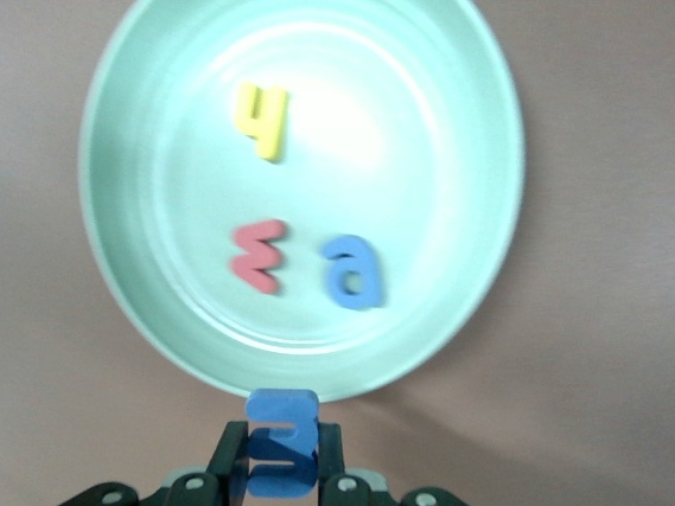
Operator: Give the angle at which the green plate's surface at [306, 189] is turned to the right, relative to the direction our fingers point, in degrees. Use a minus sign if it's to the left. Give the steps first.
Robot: Normal (right, down, forward): x=-0.27, y=0.06, z=-0.96
Fingers: x=-0.06, y=-0.01, z=1.00
Result: -19
